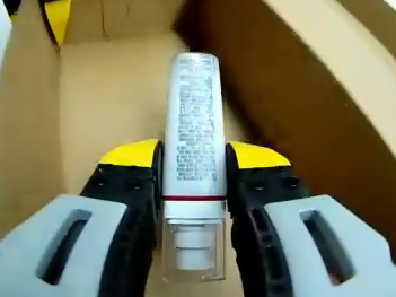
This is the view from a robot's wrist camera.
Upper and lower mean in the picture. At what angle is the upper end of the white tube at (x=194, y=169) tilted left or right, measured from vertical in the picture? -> 0 deg
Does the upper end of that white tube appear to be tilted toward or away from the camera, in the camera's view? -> Away
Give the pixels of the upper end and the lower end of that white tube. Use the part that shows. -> (x=194, y=53) and (x=193, y=280)
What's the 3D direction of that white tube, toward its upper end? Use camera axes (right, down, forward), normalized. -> x=-0.01, y=-0.97, z=0.25
